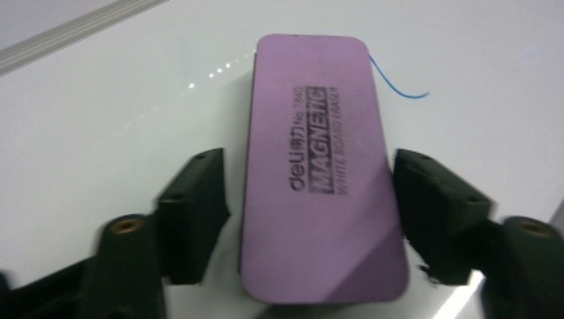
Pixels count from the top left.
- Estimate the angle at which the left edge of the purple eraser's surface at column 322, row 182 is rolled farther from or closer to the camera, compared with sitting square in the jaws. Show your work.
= Normal (right, down, forward): [0.07, -0.43, -0.90]
Line between the fingertips: [1.00, 0.00, 0.00]
Result: closer to the camera by 4°
